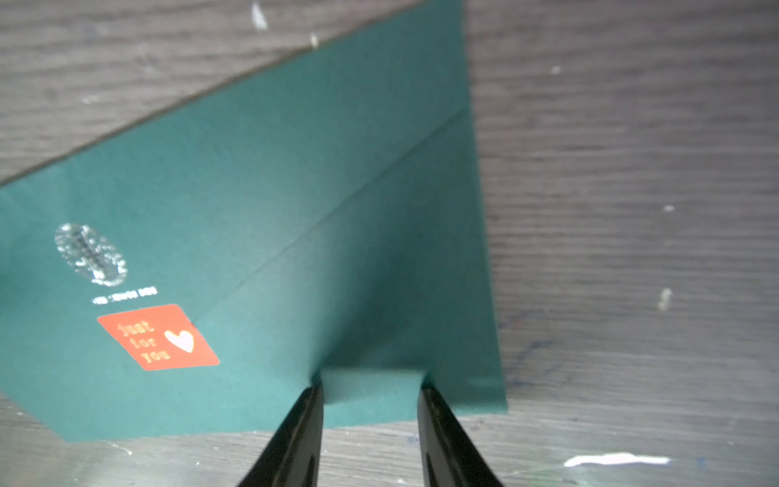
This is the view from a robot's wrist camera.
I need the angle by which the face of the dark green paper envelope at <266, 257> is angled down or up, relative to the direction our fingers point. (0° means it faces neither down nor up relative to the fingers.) 3 deg down
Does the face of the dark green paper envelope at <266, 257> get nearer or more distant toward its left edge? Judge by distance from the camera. More distant
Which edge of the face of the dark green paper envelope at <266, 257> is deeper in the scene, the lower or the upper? The lower edge
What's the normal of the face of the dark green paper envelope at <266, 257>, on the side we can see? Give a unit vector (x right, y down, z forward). [-0.07, 0.48, -0.87]
